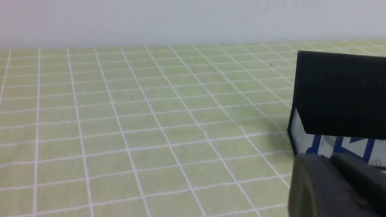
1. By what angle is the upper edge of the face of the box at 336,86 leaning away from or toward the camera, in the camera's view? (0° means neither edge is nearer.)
away from the camera by 6 deg
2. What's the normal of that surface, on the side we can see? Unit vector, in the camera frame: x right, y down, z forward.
x=0.02, y=-0.05, z=-1.00
